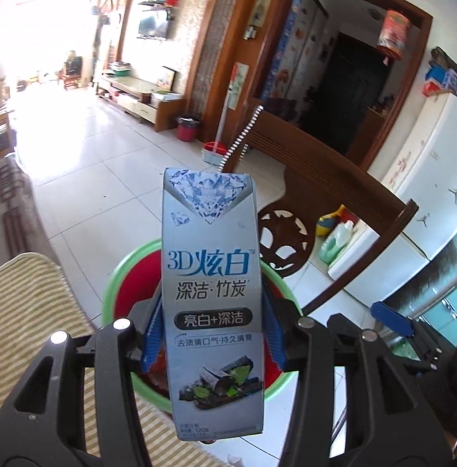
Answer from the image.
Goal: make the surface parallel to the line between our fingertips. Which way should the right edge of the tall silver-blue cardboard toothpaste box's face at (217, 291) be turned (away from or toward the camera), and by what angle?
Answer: Turn it toward the camera by 11 deg.
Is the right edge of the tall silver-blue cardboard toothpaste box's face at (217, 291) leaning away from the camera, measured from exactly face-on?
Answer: Yep.
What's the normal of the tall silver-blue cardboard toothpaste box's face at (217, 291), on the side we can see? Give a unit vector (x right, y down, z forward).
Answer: [0.27, -0.17, -0.95]
